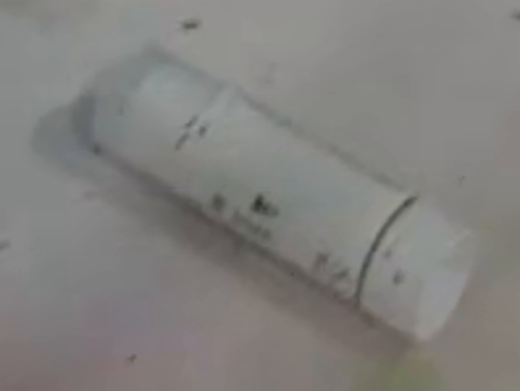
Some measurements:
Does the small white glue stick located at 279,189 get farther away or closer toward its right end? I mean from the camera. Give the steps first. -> Ends: right 460,298; left 95,79
Axis, left to right (right, down, forward): (0.79, 0.46, -0.40)
Result: closer
